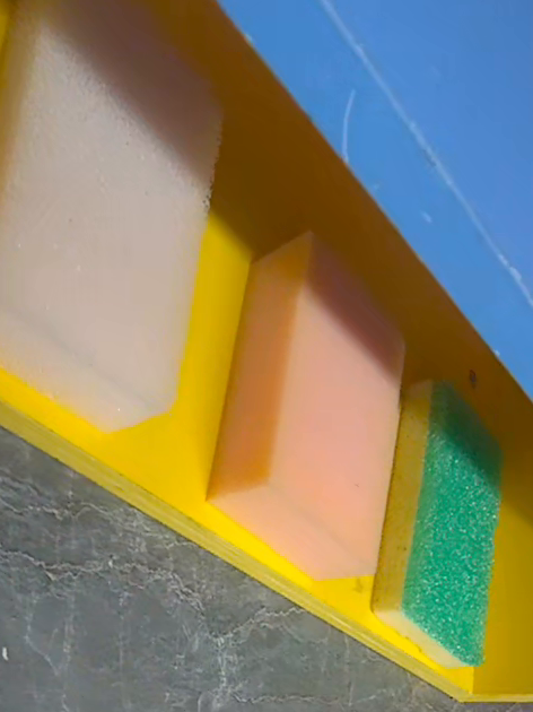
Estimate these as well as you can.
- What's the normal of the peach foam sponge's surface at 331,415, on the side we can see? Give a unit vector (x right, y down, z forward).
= x=0.77, y=-0.28, z=-0.57
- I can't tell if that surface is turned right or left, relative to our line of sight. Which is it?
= Right
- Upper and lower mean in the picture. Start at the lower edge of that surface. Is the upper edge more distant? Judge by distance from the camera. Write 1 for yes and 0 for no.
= 1
